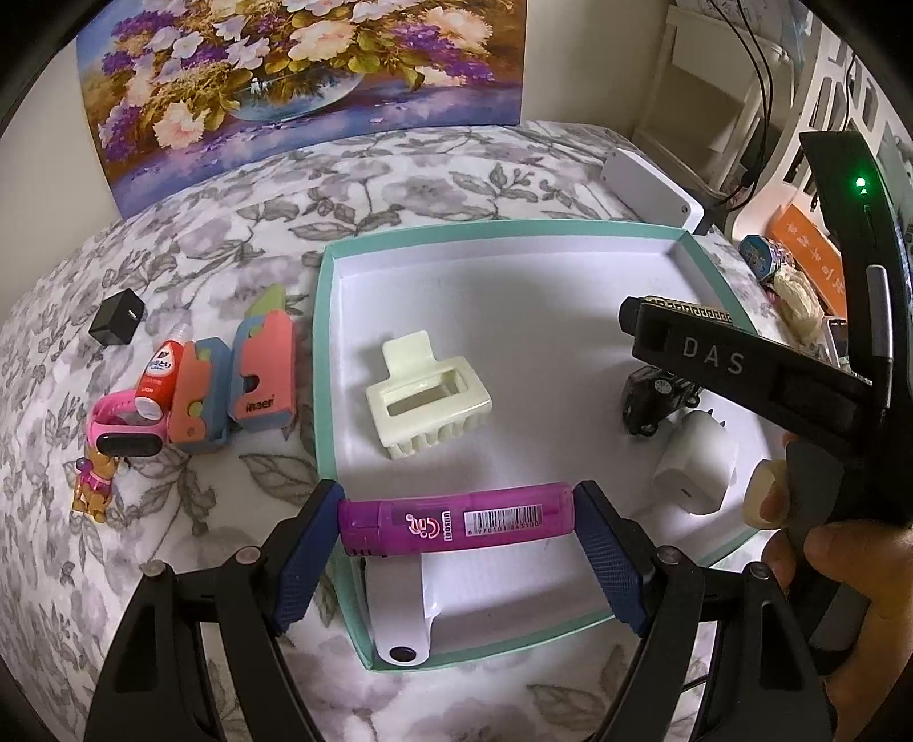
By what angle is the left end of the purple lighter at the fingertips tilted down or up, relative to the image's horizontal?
Down by 7°.
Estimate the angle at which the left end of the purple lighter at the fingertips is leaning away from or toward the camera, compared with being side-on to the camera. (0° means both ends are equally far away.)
Toward by 1°.
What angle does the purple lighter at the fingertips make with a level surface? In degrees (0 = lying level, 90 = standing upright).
2°.
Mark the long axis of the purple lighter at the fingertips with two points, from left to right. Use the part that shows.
[339, 533] and [574, 503]
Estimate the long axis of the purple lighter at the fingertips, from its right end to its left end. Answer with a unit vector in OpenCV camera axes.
(-0.99, 0.11, -0.07)
